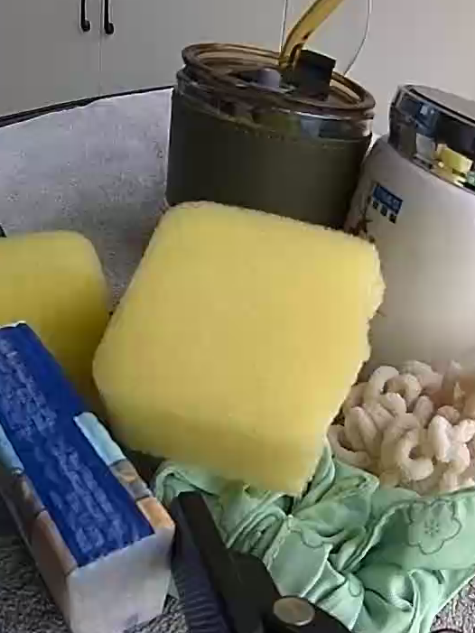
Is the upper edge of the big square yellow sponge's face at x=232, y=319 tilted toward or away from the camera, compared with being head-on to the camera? away
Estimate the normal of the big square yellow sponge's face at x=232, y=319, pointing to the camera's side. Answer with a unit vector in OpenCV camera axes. [0.03, -0.59, -0.81]
